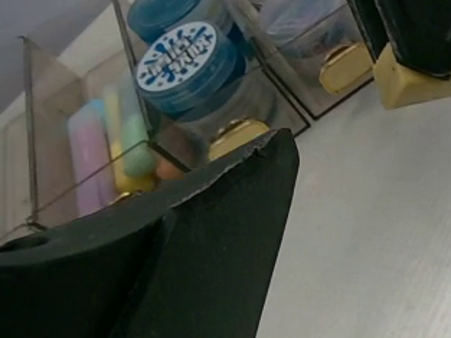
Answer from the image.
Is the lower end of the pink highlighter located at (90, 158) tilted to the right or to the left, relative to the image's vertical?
To the right.
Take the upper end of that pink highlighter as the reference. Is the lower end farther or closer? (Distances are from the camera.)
Closer.
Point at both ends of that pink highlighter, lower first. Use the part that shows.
(98, 212) and (82, 103)
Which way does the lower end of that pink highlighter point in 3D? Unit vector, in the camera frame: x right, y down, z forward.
(0.25, 0.65, -0.72)
